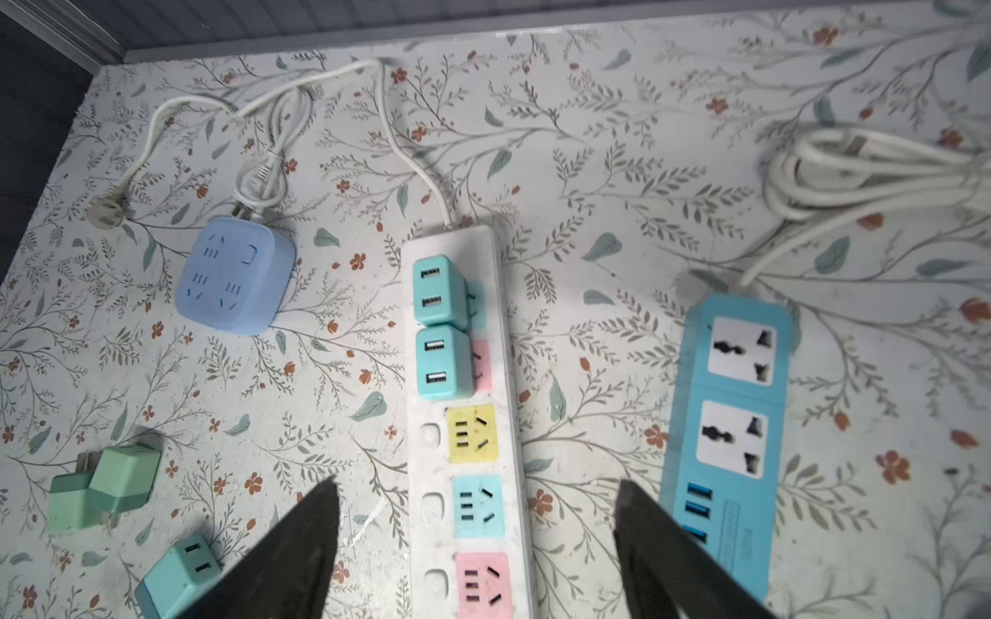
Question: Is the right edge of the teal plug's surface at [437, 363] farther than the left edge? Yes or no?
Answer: no

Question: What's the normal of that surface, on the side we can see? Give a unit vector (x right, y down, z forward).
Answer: x=-0.23, y=-0.23, z=-0.95

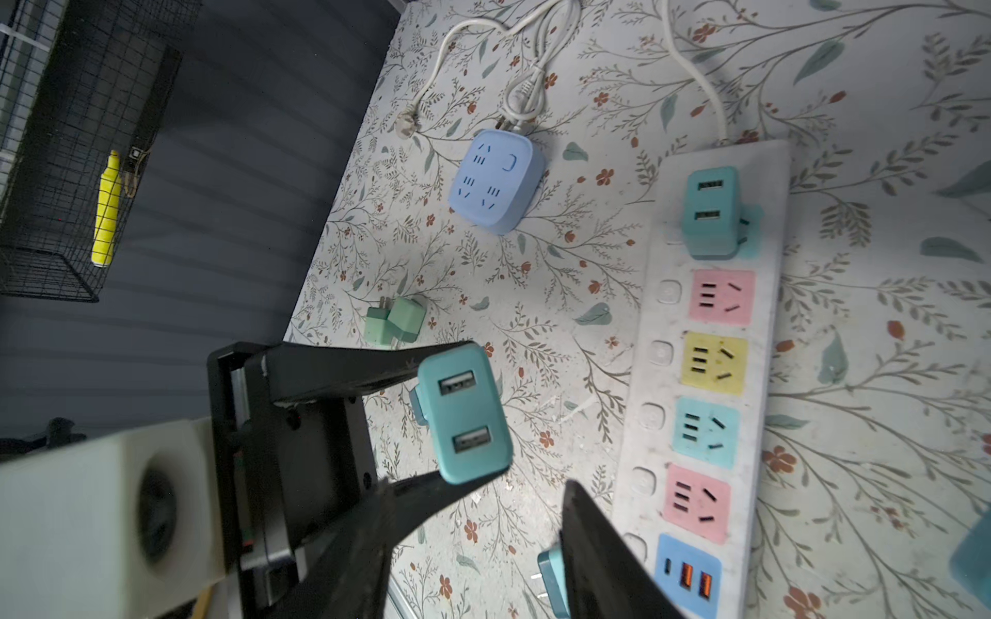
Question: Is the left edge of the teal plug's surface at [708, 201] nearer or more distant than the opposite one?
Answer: more distant

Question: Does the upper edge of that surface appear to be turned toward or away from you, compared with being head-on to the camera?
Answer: away from me

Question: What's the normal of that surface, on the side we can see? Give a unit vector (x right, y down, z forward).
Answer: x=-0.59, y=-0.23, z=-0.77

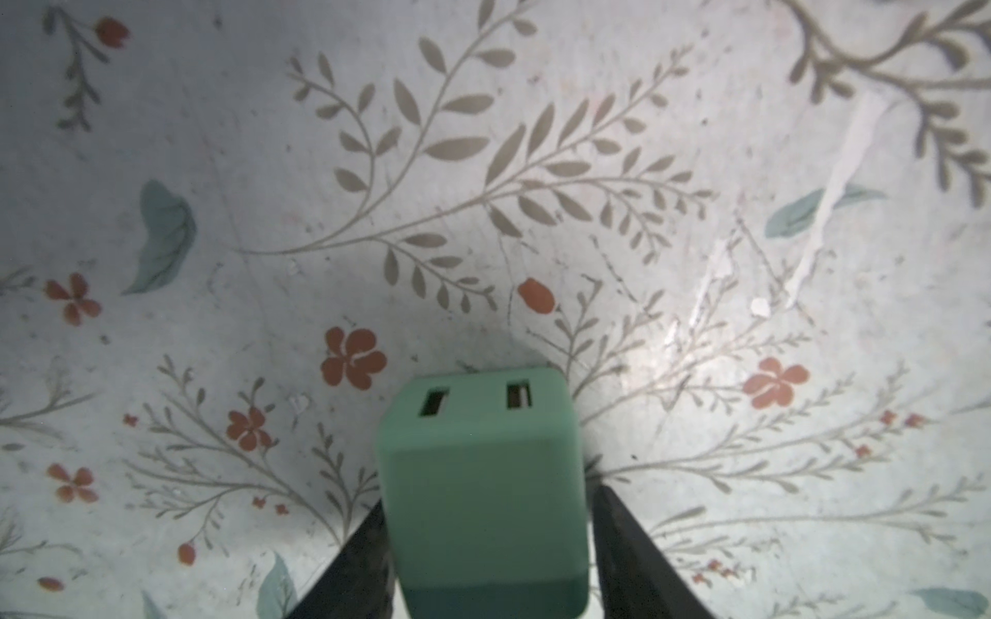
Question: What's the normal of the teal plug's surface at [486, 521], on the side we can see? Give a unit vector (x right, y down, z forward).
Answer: x=-0.04, y=0.19, z=-0.98

